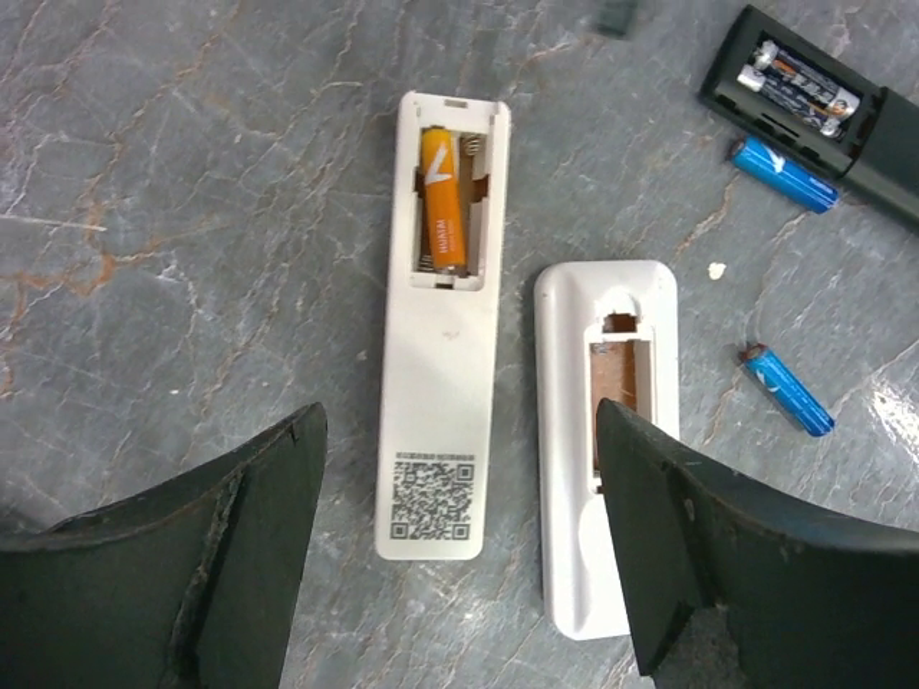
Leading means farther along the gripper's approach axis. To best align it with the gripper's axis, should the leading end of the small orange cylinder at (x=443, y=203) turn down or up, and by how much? Turn it 42 degrees down
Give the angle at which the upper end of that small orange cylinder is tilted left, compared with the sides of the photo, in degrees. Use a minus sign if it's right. 6
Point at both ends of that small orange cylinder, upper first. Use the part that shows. (x=434, y=127) and (x=451, y=275)
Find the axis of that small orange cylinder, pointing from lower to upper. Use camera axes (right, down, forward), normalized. [-0.11, -0.99, -0.02]
